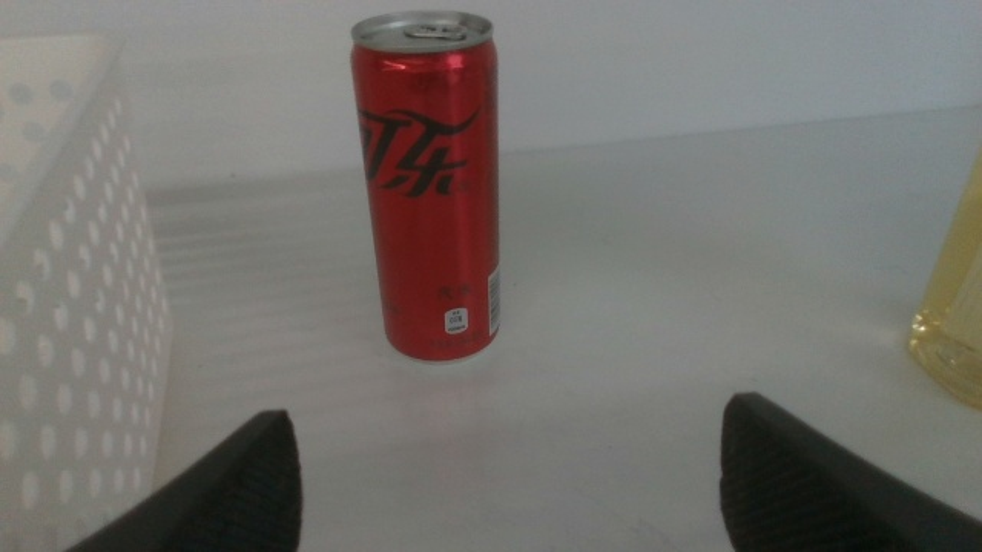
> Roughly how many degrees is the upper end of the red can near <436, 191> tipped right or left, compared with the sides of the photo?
Left by 3 degrees.
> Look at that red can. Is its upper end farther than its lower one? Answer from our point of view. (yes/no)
No.
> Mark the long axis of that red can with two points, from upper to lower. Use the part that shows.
<427, 12> and <444, 358>
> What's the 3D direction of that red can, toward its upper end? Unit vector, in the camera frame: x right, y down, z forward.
x=0.00, y=-0.82, z=-0.57
